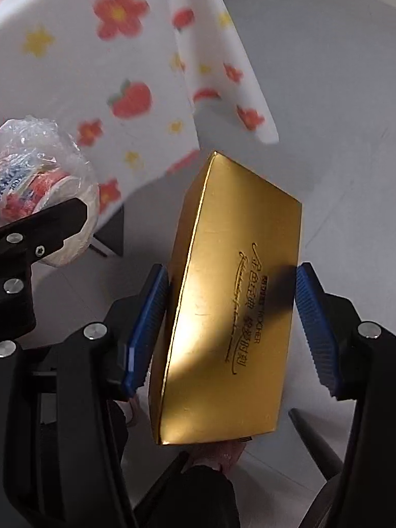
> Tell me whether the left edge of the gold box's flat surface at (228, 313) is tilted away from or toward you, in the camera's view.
Toward.
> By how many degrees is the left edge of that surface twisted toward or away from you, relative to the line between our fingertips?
35 degrees toward.
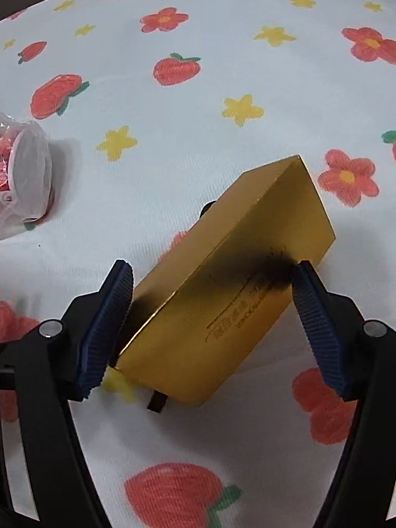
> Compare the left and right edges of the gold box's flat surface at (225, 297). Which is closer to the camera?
Left.
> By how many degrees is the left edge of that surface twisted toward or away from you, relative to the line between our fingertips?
32 degrees toward.
